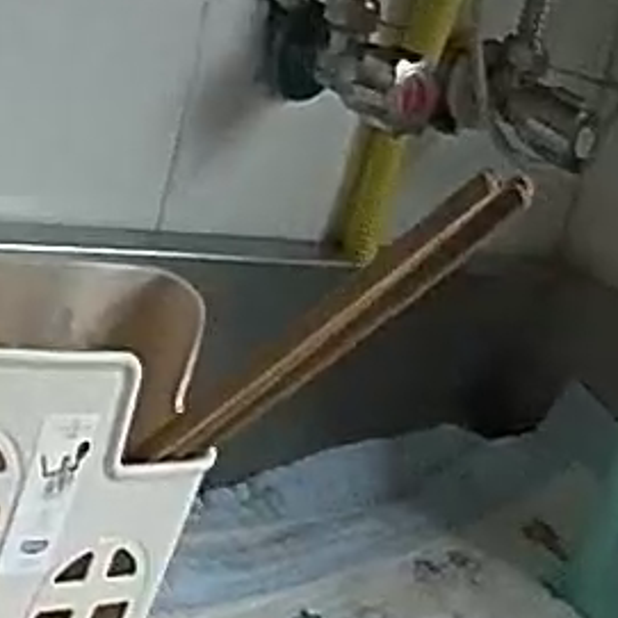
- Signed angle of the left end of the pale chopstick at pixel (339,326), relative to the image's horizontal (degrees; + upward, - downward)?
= -38
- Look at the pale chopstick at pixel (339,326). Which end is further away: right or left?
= left
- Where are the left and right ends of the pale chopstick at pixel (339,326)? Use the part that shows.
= (145,471) and (525,174)
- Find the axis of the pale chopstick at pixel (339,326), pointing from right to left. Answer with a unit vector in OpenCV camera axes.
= [-0.76, 0.56, 0.32]
